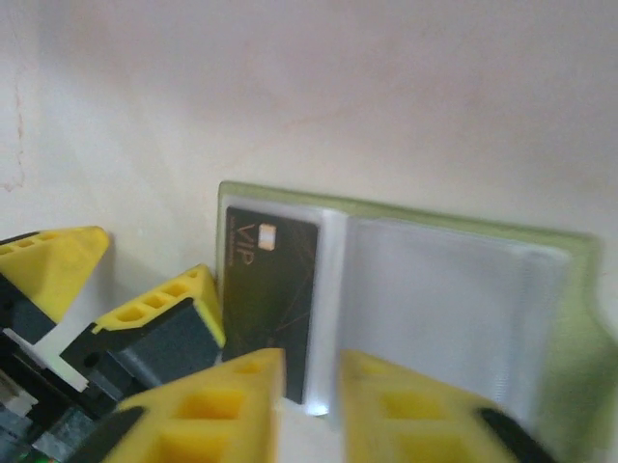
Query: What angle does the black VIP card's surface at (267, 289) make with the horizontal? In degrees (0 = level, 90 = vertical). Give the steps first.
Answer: Normal (right, down, forward): (-0.56, 0.11, -0.82)
Up: (-0.52, 0.14, -0.85)
Result: 3°
